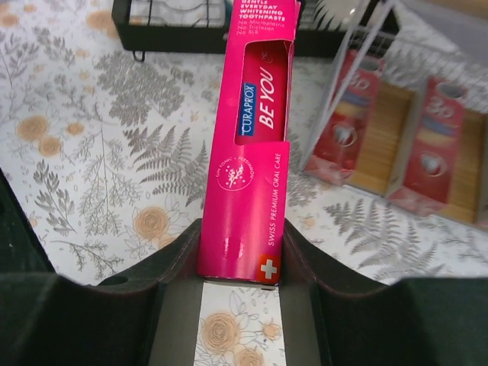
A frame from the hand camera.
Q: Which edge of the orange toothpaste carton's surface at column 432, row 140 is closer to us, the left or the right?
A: left
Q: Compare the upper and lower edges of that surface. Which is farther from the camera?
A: upper
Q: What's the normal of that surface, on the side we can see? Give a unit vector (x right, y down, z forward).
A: x=0.08, y=-0.41, z=-0.91
